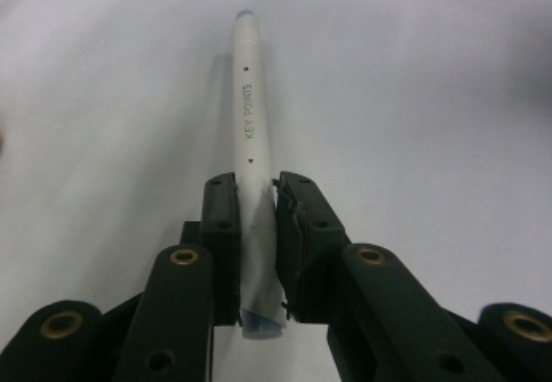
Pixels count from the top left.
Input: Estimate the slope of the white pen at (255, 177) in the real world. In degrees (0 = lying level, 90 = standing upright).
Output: 4°
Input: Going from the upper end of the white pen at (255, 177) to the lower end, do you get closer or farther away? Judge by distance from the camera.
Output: Closer
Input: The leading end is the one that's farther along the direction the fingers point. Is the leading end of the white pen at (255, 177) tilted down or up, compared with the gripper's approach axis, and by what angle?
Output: 42° up
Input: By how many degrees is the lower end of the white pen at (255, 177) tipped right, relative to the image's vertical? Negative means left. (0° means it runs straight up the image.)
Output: 4
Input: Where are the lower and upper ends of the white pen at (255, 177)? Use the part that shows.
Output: (266, 339) and (244, 10)
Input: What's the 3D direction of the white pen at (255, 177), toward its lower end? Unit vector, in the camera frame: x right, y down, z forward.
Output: [0.08, 0.86, -0.50]
